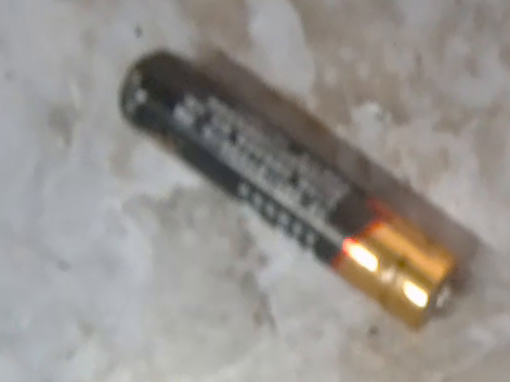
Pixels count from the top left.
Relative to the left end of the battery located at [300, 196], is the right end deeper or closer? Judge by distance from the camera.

Closer

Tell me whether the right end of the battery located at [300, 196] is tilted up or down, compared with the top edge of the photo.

Down

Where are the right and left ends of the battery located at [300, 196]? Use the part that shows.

[446, 297] and [126, 74]

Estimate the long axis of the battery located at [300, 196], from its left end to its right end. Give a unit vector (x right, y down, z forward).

x=0.76, y=0.51, z=-0.39

